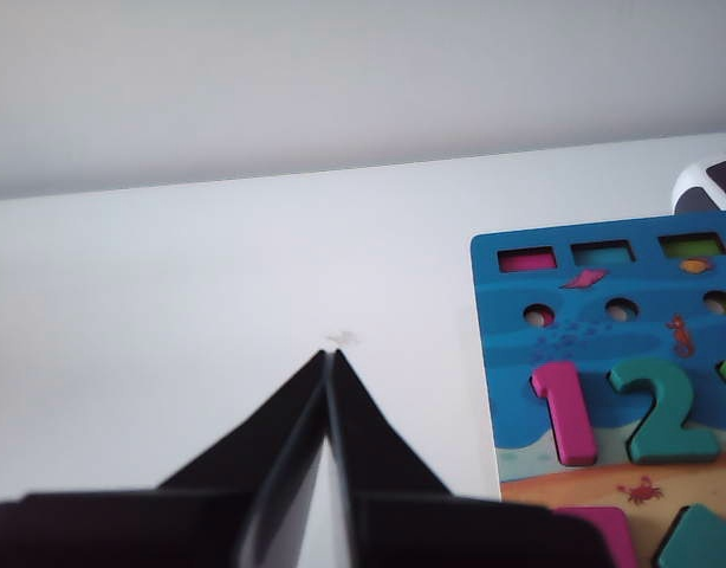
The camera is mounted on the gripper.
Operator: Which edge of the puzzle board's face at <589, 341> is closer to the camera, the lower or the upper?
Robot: the lower edge
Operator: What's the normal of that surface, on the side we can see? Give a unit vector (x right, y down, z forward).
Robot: [-0.18, -0.63, -0.76]
